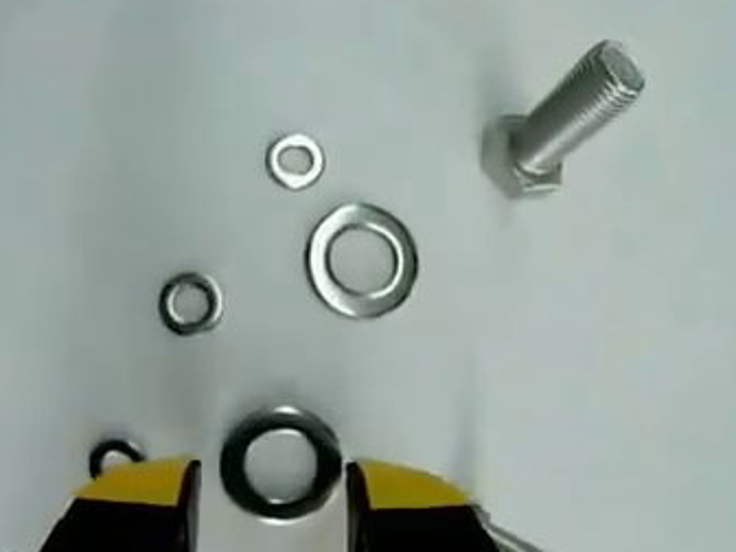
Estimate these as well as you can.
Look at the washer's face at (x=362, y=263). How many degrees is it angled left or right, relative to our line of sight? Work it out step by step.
Normal (right, down, forward): x=0.25, y=-0.21, z=-0.95
Result: 14° right

